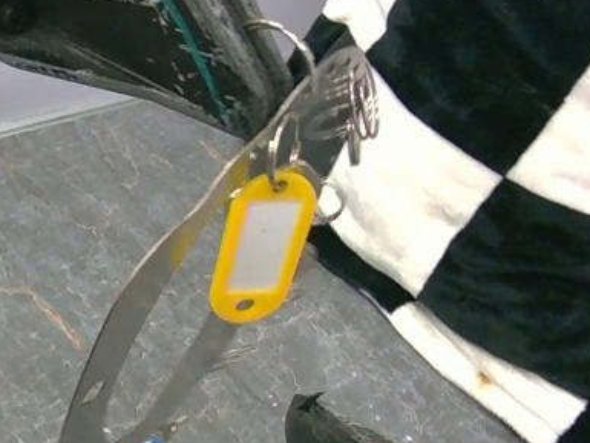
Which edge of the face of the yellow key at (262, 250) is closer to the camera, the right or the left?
Left
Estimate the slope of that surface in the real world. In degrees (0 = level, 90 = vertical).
75 degrees
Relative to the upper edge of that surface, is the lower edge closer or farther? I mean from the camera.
Farther
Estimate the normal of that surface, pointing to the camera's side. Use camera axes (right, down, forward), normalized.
(0.35, 0.50, -0.79)
